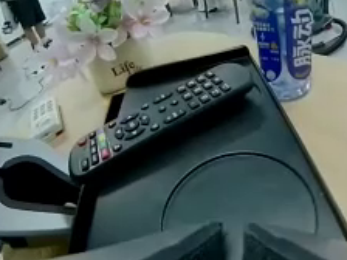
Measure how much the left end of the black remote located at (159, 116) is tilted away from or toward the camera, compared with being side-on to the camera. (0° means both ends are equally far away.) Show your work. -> Ends: left (67, 170); right (247, 67)
Axis, right to left (right, down, forward): (-0.86, 0.51, -0.05)
Result: toward by 2 degrees
